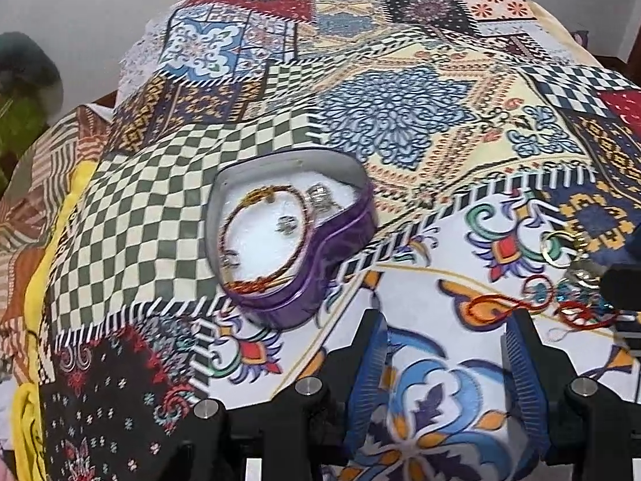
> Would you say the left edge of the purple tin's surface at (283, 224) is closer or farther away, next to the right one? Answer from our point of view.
farther away
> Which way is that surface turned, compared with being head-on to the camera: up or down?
up
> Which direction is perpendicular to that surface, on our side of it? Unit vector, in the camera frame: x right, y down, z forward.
(-0.28, -0.51, -0.81)
